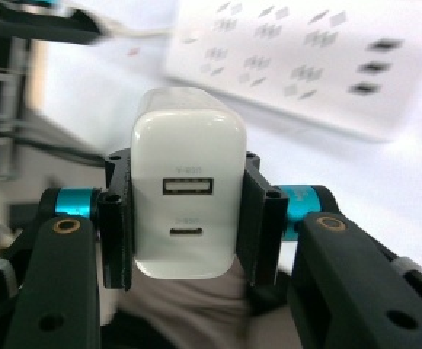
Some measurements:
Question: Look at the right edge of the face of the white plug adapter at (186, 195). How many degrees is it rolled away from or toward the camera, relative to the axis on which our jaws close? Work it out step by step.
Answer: Normal (right, down, forward): (0.16, 0.31, -0.94)
Line between the fingertips: (0.98, 0.01, 0.20)
Result: Toward the camera by 2°.

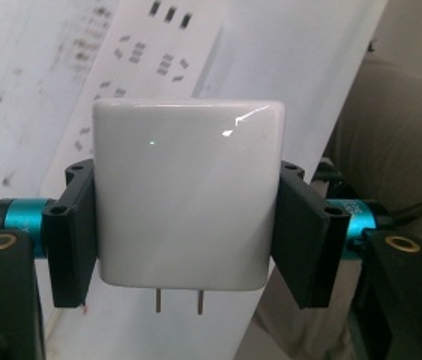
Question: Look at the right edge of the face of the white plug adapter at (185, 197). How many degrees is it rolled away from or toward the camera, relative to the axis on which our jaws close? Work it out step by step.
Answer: Normal (right, down, forward): (0.11, 0.21, -0.97)
Line between the fingertips: (0.98, 0.00, 0.18)
Result: Toward the camera by 4°.

